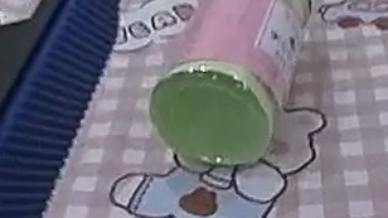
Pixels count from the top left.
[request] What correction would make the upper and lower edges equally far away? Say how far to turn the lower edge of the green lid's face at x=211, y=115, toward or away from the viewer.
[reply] Turn it toward the viewer by 37°.
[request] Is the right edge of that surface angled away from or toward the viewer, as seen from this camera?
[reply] Toward.
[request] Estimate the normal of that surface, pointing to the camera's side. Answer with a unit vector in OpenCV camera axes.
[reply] [-0.22, 0.58, -0.78]
